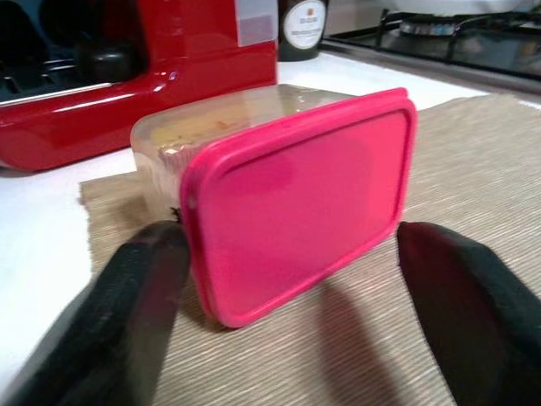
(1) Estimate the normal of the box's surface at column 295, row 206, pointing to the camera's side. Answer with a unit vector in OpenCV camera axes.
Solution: [0.59, 0.35, -0.73]
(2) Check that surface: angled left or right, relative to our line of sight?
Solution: right
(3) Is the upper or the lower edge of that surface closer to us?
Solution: upper
